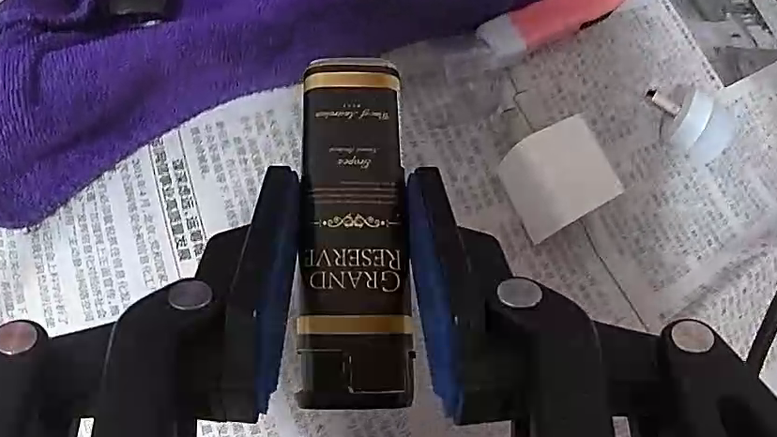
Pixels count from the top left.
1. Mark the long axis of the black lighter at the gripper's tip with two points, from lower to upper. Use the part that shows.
<357, 409> and <352, 59>
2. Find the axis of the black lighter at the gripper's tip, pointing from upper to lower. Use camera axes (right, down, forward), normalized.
[0.04, 0.97, -0.23]
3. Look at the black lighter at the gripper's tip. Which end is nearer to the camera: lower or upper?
Lower
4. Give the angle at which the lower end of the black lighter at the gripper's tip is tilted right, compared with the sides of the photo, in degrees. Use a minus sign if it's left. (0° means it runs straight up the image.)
1
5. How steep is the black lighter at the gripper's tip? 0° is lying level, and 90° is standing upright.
3 degrees
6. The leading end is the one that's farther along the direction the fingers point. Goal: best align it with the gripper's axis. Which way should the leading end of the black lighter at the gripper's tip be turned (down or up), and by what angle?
Turn it down by 43 degrees
